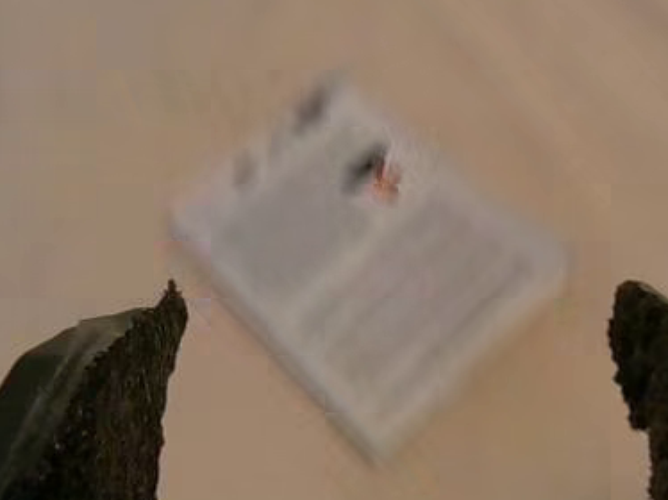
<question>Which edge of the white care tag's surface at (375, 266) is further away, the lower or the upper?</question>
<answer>upper</answer>
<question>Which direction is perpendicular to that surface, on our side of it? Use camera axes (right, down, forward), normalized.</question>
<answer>x=-0.12, y=-0.44, z=-0.89</answer>
